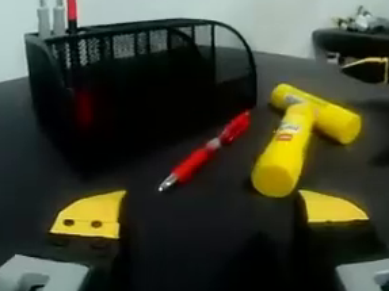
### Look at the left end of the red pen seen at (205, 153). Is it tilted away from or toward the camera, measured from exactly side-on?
toward the camera

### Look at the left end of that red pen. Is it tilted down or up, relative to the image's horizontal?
down

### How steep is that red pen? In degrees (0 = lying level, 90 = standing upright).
0 degrees

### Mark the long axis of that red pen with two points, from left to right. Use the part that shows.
(158, 190) and (251, 114)

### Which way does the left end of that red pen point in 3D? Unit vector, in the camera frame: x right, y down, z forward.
x=-0.55, y=0.41, z=-0.72

